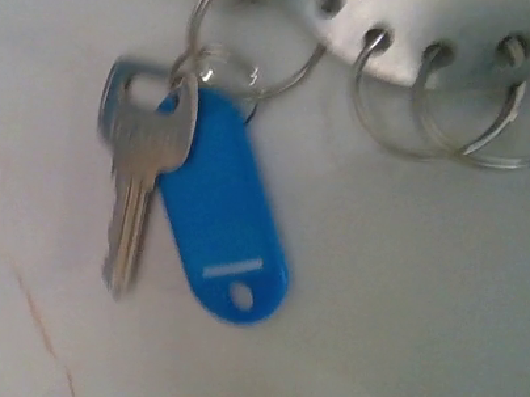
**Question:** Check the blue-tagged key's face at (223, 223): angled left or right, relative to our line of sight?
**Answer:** Left.

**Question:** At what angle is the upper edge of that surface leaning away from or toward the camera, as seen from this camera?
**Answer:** Toward by 12 deg.

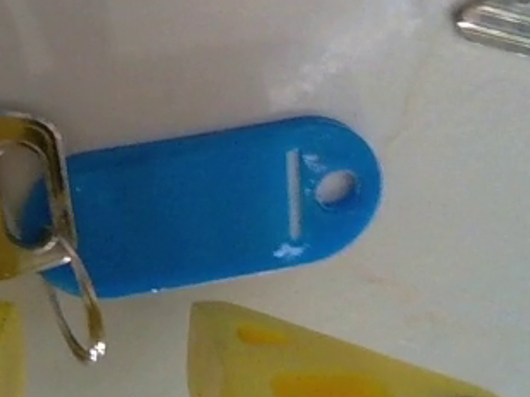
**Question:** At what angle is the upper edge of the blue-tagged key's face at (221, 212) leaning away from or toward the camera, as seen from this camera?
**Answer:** Toward by 30 deg.

